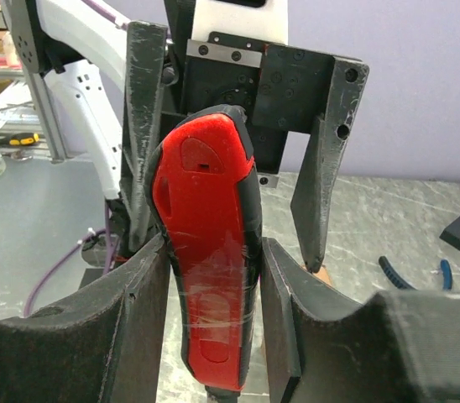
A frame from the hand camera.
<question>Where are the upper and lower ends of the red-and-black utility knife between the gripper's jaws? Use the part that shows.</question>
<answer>[195, 107] and [225, 392]</answer>
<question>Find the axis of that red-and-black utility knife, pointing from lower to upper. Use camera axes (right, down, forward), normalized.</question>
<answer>[-0.06, -0.86, -0.50]</answer>
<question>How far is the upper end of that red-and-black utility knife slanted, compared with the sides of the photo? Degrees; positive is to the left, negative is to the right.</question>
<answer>6</answer>
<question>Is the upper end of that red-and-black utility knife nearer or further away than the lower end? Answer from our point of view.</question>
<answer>Nearer.</answer>
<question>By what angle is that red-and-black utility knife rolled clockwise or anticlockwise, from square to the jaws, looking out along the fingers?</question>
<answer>3 degrees anticlockwise.</answer>
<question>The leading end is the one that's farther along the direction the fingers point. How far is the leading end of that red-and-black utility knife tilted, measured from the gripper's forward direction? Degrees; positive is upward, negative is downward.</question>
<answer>70</answer>
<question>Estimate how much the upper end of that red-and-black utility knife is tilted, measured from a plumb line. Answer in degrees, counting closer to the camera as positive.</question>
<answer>-12</answer>
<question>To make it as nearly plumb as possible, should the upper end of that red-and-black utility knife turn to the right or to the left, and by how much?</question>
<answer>Turn it 6 degrees right.</answer>
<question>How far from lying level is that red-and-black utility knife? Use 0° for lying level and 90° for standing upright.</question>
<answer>77 degrees.</answer>
